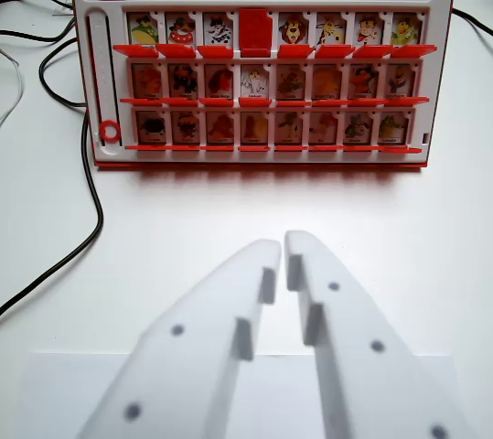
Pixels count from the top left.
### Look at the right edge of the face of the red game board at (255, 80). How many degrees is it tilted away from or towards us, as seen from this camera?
away by 1°

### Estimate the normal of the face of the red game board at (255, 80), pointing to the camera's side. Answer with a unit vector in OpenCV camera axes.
x=0.00, y=0.30, z=-0.95

